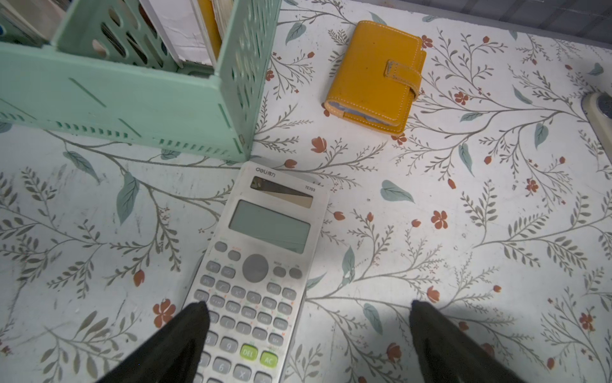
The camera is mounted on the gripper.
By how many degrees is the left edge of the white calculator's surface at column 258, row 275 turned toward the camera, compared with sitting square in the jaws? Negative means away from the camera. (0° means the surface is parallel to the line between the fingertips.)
5

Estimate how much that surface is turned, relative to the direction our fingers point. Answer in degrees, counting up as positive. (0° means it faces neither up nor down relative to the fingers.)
44

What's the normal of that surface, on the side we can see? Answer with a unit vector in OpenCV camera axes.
[0.09, -0.29, -0.95]

